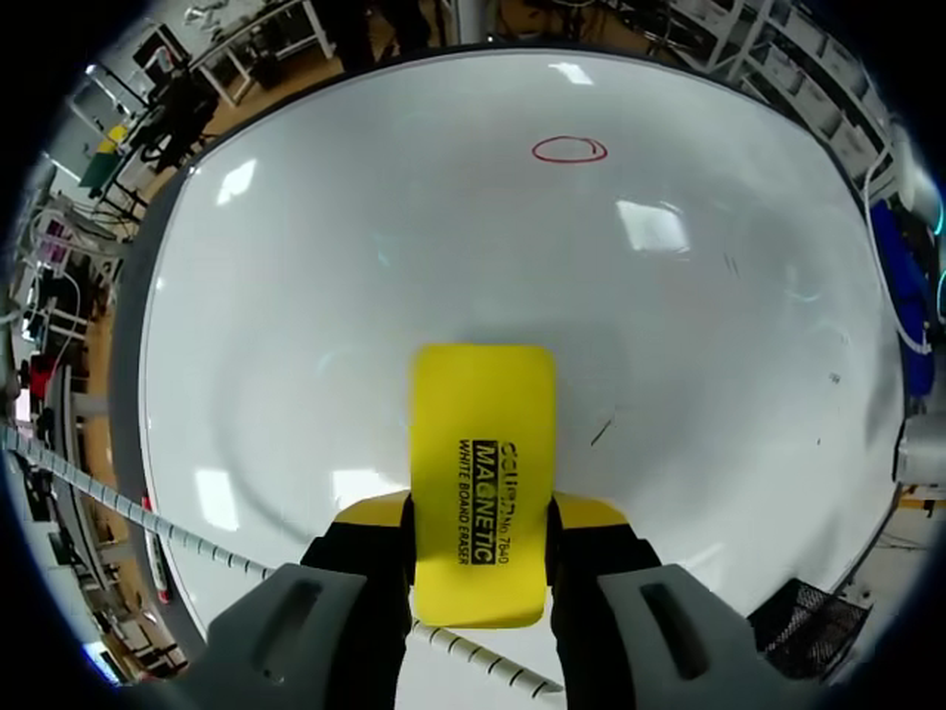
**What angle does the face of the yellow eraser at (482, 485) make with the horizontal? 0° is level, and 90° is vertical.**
6°

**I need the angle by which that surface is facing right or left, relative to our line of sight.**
2° right

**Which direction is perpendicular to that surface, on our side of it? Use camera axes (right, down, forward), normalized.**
(0.00, -0.23, -0.97)

